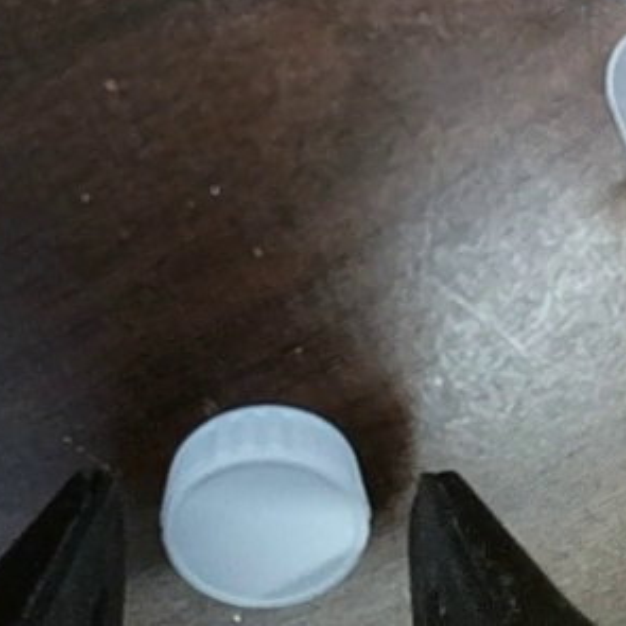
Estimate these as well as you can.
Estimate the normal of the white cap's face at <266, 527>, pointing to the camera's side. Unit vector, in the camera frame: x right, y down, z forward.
x=0.04, y=0.27, z=-0.96

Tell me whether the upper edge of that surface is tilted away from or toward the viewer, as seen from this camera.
Toward the viewer

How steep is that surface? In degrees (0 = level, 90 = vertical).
6°

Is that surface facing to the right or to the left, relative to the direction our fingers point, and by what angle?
To the left by 2°

